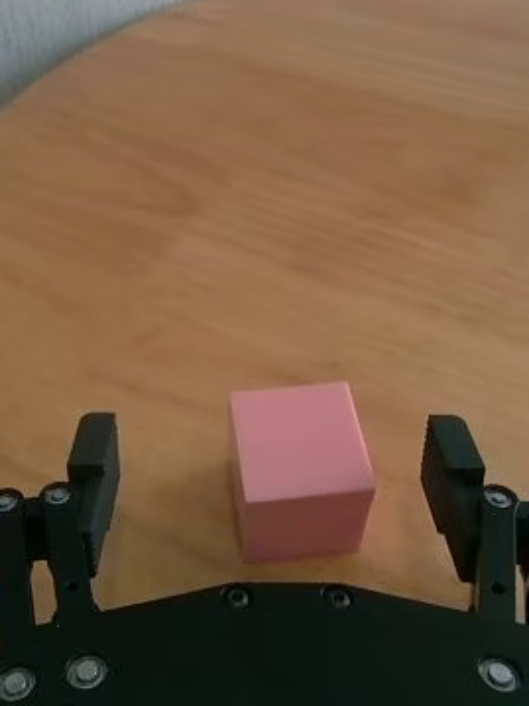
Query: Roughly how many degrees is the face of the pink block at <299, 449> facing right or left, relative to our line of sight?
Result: right by 3 deg
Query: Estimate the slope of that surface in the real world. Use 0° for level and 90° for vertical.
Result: 2 deg
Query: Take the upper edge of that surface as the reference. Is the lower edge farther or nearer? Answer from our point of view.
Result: nearer
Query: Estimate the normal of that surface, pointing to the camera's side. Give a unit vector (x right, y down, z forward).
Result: x=0.00, y=-0.63, z=-0.78
